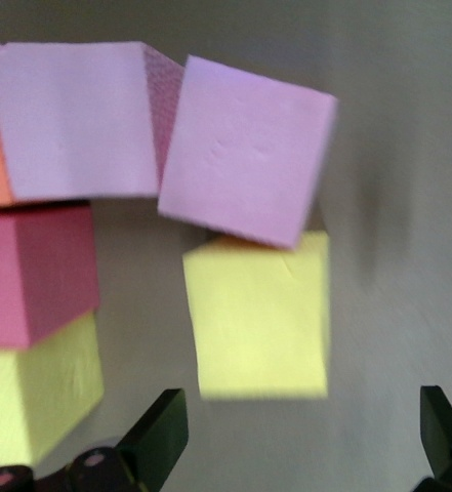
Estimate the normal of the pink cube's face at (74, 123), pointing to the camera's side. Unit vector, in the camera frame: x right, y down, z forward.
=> [-0.24, 0.22, -0.95]
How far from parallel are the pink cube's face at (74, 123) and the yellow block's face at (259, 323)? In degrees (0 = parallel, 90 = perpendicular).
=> 3 deg
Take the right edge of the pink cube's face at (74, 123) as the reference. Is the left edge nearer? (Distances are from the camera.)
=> no
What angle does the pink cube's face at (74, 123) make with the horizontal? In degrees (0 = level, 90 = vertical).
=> 3 deg
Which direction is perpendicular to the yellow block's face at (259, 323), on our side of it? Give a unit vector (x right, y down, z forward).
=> [-0.27, 0.19, -0.95]
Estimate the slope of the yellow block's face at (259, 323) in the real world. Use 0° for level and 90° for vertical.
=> 1 deg
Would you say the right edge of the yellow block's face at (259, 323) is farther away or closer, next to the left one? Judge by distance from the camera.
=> closer
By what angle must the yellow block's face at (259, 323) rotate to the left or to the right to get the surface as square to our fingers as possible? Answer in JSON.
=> {"turn": "right", "degrees": 2}
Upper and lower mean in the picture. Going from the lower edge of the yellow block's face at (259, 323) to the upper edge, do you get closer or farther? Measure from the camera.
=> closer
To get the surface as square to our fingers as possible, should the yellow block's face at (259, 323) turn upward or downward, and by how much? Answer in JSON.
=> {"turn": "up", "degrees": 4}
